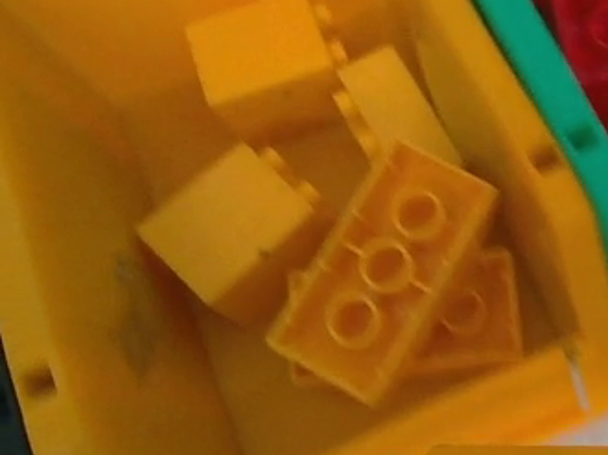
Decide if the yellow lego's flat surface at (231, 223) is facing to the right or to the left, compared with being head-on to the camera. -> left
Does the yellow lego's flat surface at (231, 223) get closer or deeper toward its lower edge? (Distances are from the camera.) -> closer
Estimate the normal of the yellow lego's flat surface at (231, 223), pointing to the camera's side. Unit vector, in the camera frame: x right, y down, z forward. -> x=-0.30, y=-0.35, z=-0.89
